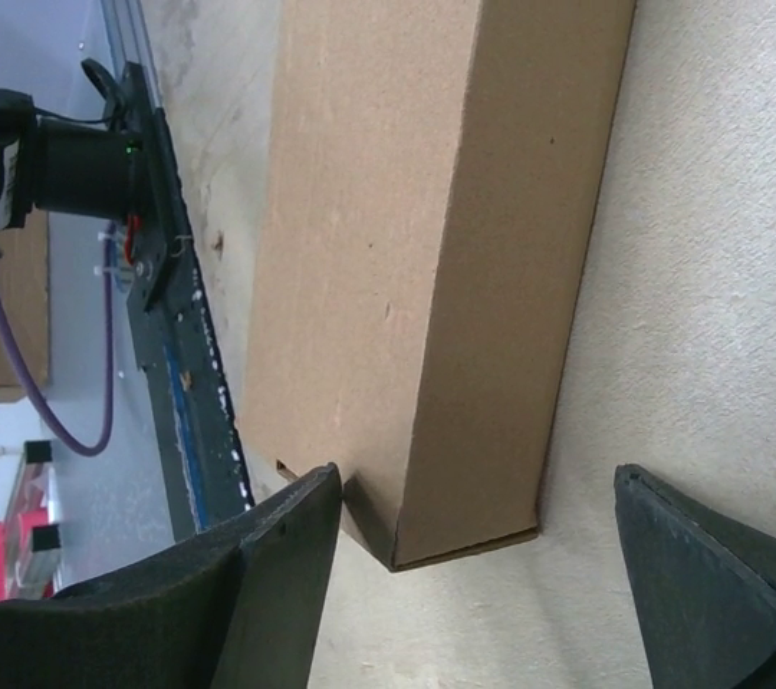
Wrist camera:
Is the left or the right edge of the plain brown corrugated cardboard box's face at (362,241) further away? left
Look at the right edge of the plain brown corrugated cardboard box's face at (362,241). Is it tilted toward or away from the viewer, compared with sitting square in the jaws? toward
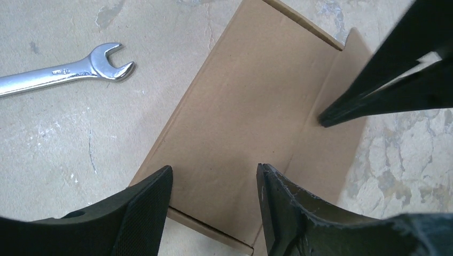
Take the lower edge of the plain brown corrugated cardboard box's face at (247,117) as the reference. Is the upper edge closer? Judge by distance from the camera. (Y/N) N
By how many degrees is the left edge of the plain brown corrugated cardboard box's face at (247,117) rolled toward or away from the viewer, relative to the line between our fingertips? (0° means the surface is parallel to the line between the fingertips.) toward by 11°
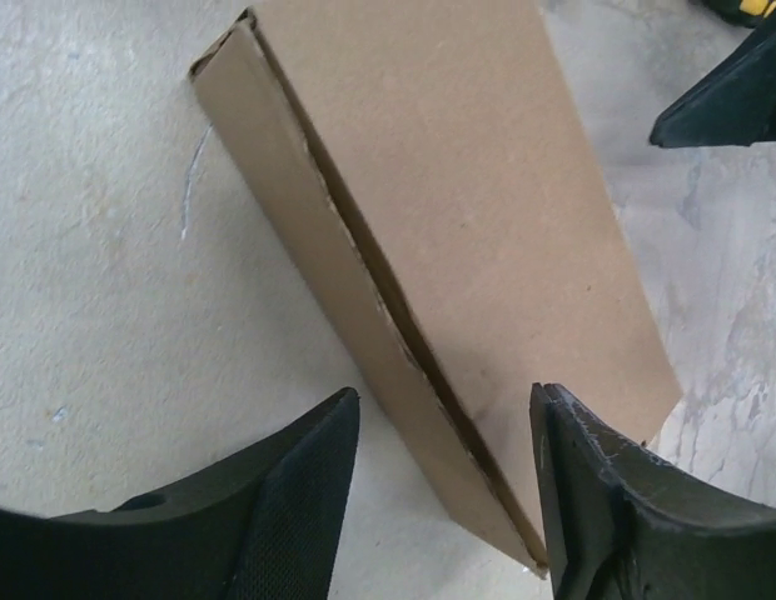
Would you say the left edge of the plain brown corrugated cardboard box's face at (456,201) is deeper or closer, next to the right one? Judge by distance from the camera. closer
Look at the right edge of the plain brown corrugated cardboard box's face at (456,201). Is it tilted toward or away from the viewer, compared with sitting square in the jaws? away
